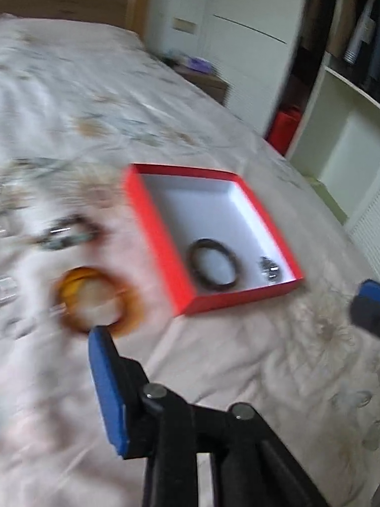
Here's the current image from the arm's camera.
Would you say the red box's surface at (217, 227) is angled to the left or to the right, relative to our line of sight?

right

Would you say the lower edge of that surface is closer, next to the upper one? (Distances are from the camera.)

yes

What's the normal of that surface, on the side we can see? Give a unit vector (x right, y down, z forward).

(0.42, -0.62, -0.67)

